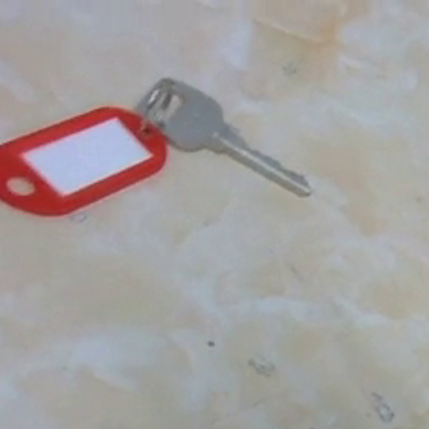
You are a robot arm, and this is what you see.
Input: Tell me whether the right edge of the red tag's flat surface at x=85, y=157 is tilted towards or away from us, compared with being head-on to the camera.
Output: Away from us
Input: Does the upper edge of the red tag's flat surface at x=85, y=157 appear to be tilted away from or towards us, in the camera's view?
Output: Away from us
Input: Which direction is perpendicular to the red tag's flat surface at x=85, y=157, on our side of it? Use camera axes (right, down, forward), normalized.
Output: x=0.25, y=-0.50, z=-0.83
